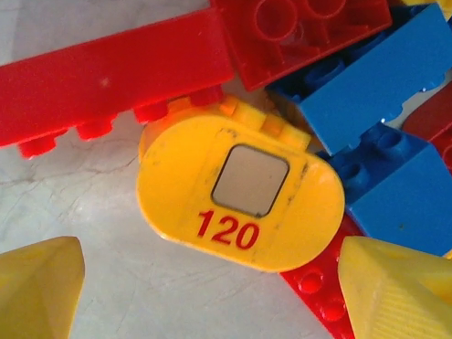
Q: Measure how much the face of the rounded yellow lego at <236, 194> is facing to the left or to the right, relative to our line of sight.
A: Right by 15 deg
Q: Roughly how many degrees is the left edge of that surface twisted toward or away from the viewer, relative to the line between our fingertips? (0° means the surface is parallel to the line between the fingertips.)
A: Toward by 9 deg
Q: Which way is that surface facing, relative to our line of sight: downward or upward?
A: Down
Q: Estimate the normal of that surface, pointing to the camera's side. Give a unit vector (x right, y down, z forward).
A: [0.21, 0.34, -0.92]
